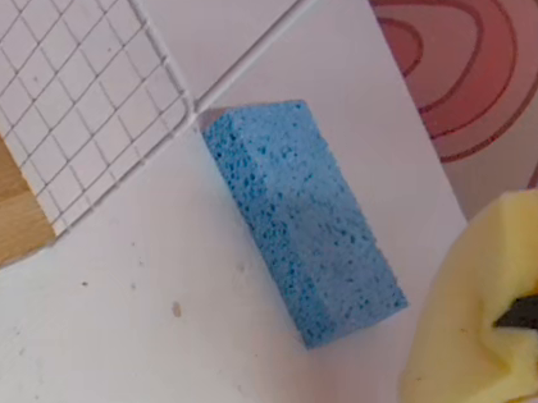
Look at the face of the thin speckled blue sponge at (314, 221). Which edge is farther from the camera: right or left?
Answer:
right
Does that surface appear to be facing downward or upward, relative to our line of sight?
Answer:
up
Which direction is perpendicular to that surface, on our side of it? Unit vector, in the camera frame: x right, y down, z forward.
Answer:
(0.74, -0.51, -0.43)
